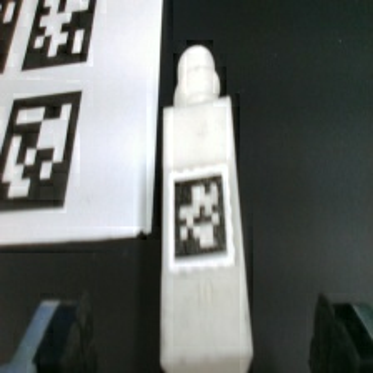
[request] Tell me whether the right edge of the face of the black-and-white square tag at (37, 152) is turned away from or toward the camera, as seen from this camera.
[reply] toward
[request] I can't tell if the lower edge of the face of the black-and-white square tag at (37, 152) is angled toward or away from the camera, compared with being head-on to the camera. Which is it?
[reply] toward
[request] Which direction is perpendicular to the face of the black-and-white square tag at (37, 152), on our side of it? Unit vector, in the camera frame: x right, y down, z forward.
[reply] (-0.12, -0.50, -0.86)
